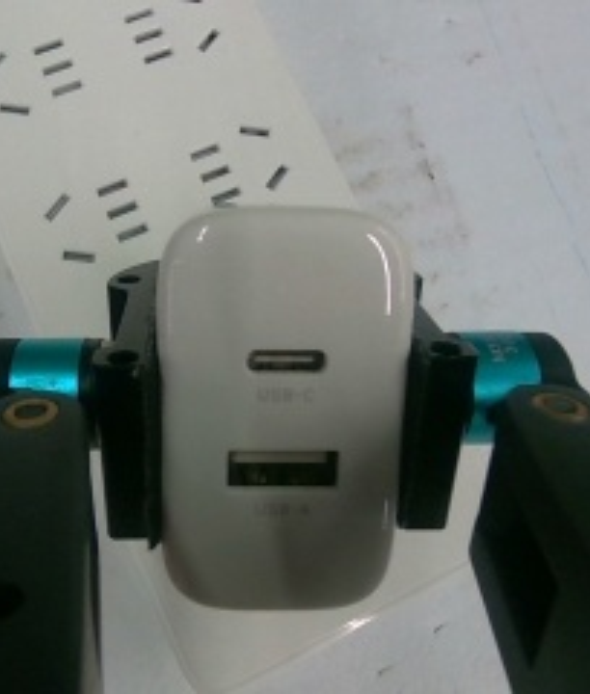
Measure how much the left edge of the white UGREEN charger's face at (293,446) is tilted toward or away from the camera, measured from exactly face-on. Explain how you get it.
Normal (right, down, forward): x=0.12, y=0.18, z=-0.98
Result: toward by 7 degrees

